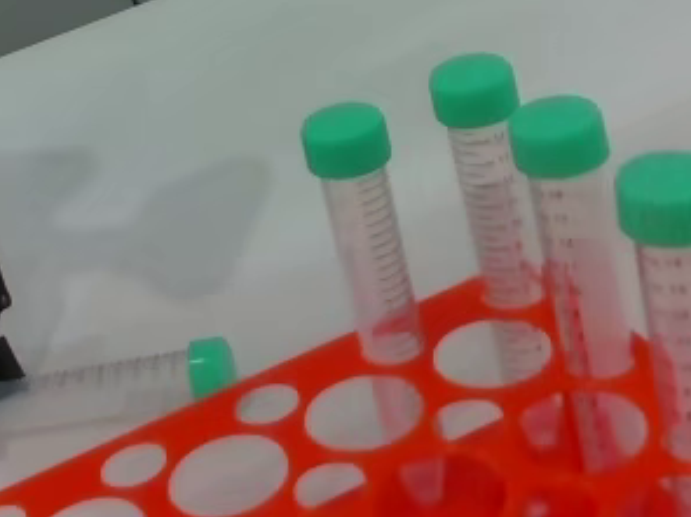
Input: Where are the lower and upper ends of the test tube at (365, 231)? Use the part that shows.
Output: (393, 362) and (338, 105)
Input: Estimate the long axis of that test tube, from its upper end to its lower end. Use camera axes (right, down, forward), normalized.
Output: (0.16, 0.77, 0.61)
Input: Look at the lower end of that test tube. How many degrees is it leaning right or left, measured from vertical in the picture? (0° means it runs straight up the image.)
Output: right by 12 degrees
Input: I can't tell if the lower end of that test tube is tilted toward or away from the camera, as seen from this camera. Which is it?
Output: away from the camera
